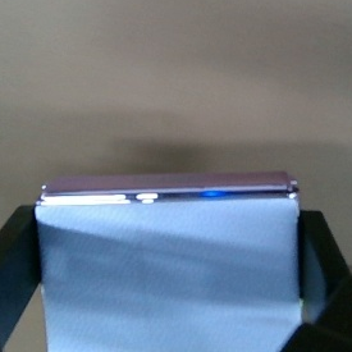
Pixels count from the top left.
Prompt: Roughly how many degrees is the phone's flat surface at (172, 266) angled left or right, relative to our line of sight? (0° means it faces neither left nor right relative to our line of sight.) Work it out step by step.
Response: Normal (right, down, forward): (-0.09, 0.35, -0.93)
Result: 6° left

